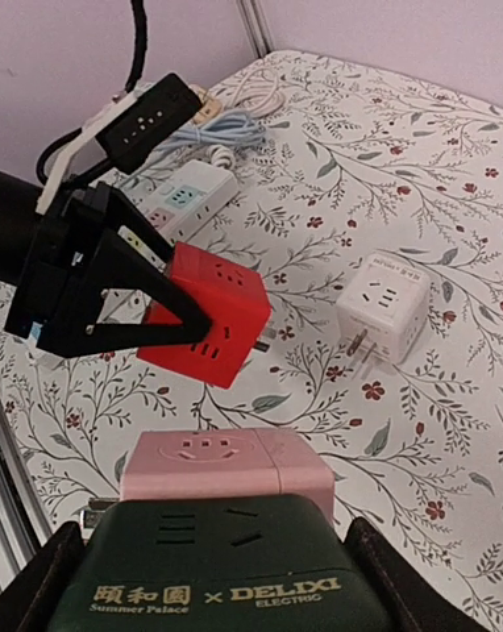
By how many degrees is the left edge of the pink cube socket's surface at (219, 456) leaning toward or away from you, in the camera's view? 3° away
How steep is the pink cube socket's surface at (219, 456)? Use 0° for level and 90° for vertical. 51°
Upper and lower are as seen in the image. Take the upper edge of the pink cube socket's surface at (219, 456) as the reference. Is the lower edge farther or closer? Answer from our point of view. closer
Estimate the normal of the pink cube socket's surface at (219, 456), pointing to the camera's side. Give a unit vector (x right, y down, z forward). [-0.02, -1.00, -0.08]
